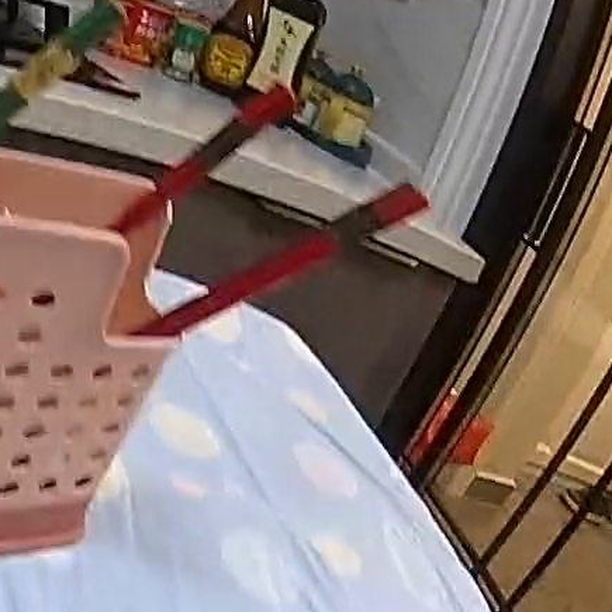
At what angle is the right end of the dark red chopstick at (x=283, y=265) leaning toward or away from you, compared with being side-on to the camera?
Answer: toward me by 7°
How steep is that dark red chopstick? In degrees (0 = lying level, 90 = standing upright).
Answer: 57°
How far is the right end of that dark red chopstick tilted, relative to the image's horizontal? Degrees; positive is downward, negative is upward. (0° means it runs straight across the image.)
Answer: -28
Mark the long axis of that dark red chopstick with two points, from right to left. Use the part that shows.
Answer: (x=423, y=192) and (x=141, y=341)
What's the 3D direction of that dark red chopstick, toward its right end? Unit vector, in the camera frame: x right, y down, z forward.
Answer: [0.88, -0.45, -0.12]
